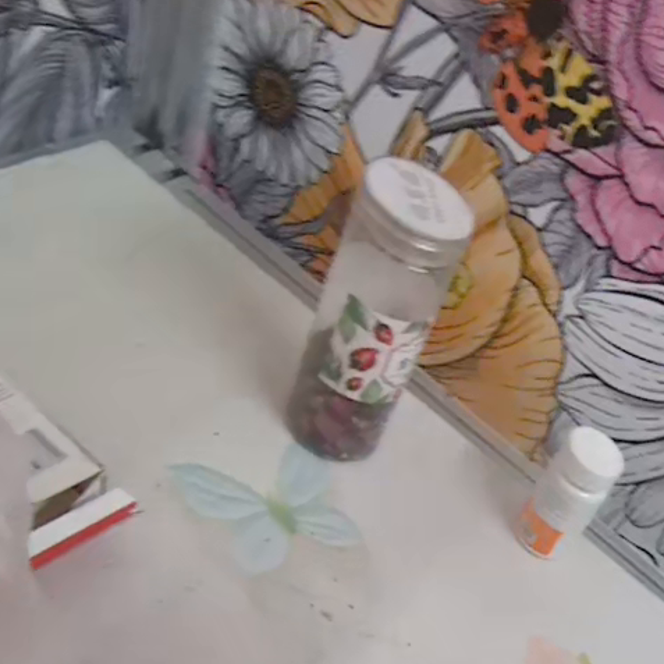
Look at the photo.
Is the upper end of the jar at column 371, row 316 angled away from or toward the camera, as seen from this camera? Toward.
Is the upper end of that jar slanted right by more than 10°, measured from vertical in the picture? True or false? True.
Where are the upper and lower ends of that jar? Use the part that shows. column 427, row 167 and column 319, row 455
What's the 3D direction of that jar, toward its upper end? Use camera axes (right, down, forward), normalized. (0.32, -0.78, -0.53)
